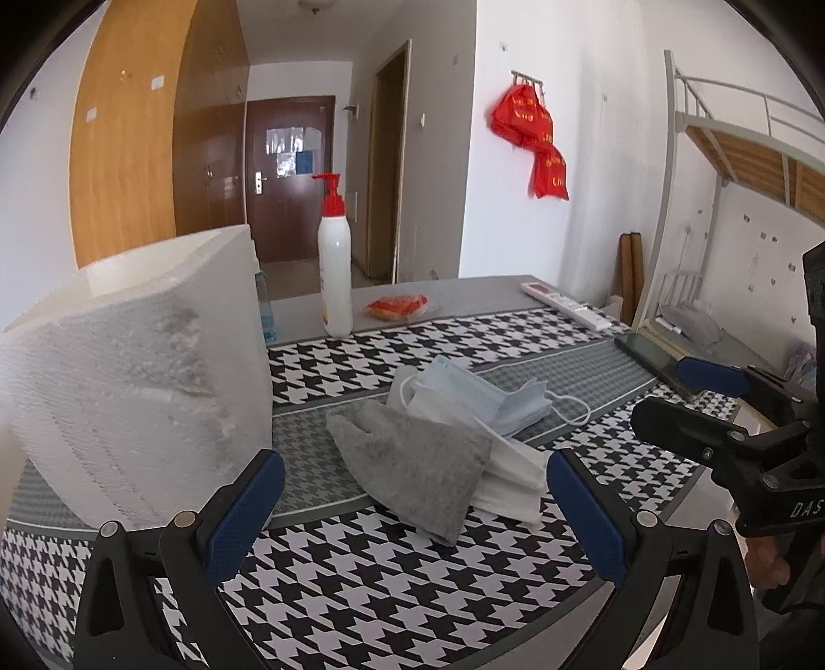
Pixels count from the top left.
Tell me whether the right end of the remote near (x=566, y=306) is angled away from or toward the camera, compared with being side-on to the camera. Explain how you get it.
Ends: right (x=609, y=331); left (x=522, y=282)
Axis, left to right (right, down, forward): [0.39, 0.43, -0.81]
Result: toward
